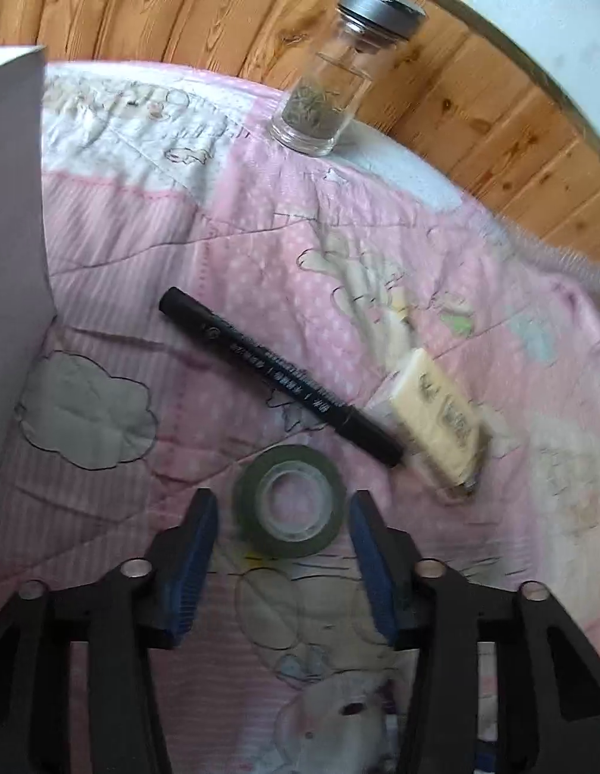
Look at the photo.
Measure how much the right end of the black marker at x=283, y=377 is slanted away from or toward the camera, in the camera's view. Away from the camera by 3°.
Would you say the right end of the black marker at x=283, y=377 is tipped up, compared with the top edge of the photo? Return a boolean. False
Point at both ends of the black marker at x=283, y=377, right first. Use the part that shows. x=404, y=459 and x=161, y=297
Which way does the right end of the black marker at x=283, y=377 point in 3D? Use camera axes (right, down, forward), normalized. (0.83, 0.55, 0.09)
